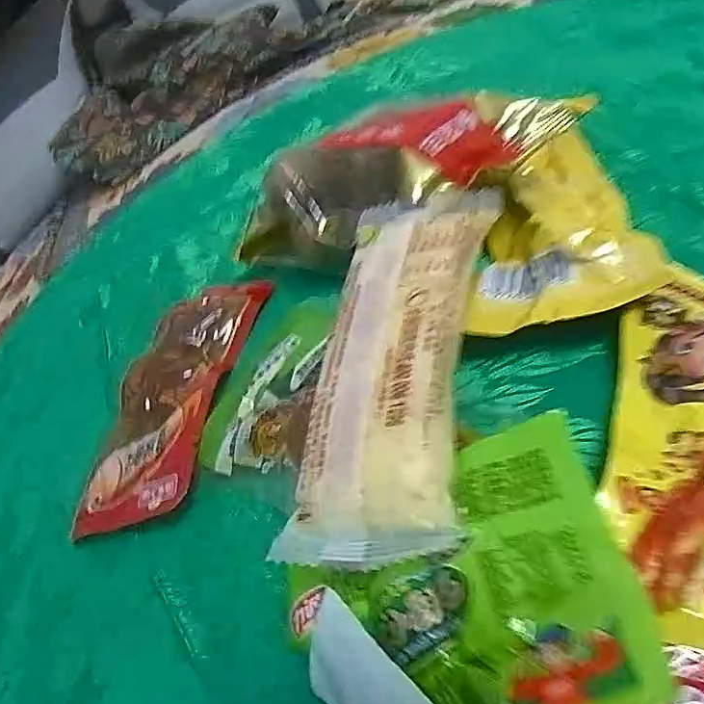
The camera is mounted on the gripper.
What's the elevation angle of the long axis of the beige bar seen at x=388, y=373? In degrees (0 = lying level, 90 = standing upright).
9 degrees

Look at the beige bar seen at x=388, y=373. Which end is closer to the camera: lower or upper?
the lower end

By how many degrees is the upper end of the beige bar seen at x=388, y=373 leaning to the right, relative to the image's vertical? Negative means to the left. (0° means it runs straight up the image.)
10

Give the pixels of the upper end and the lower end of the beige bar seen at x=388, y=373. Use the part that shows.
x=434, y=181 and x=366, y=571

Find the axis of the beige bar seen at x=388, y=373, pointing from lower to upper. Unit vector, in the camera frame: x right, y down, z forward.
x=0.15, y=-0.84, z=0.53

